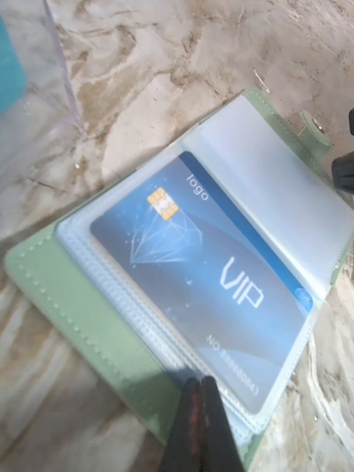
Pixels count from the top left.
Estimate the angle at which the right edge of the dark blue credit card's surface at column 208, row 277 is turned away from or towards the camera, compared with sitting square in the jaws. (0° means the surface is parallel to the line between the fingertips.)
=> away by 25°
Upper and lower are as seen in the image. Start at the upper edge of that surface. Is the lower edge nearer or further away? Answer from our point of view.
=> nearer
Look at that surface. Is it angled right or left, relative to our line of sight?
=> right
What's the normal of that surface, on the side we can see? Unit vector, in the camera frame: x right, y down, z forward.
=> [0.36, -0.31, -0.88]
